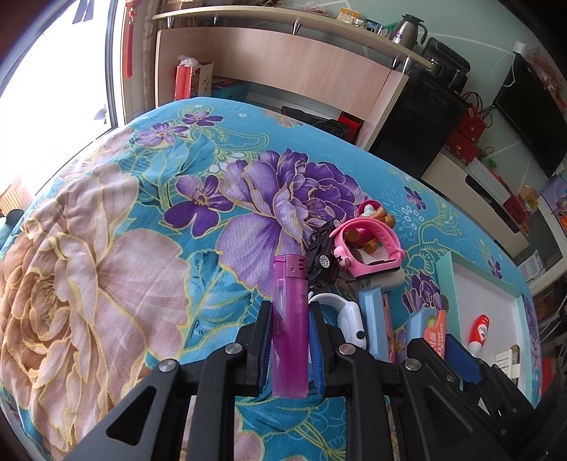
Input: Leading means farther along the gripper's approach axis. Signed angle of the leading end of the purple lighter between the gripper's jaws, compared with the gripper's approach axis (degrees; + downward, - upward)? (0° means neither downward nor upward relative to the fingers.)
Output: -53
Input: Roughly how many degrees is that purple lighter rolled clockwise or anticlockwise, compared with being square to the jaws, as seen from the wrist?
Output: 0°
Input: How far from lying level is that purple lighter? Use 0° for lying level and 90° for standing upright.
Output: 11°
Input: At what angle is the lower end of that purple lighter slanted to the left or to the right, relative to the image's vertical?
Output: 0°
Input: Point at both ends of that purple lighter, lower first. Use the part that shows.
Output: column 290, row 398 and column 290, row 254
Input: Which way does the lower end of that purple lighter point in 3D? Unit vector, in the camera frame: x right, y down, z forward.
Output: (-0.01, 0.89, -0.45)
